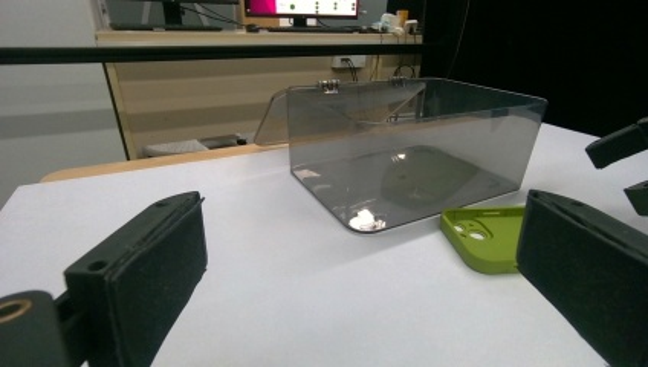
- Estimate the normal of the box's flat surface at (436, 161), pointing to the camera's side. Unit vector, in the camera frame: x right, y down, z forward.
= x=0.43, y=0.41, z=-0.81
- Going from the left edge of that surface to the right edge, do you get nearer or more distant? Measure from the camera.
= More distant
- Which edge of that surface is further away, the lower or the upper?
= Lower
